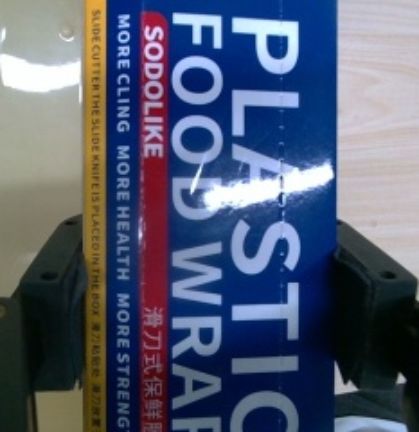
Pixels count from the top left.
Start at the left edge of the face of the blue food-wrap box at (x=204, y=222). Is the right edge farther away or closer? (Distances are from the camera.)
farther away
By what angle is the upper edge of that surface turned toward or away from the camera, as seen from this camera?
toward by 1 deg
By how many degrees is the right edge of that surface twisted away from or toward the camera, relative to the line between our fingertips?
away by 6 deg
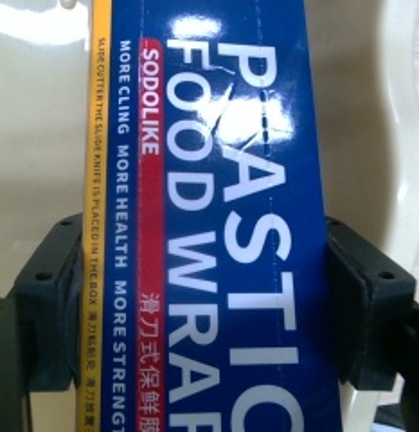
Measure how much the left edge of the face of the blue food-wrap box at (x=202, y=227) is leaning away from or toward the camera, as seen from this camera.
toward by 10 deg
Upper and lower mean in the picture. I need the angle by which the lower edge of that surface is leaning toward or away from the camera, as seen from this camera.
toward by 7 deg
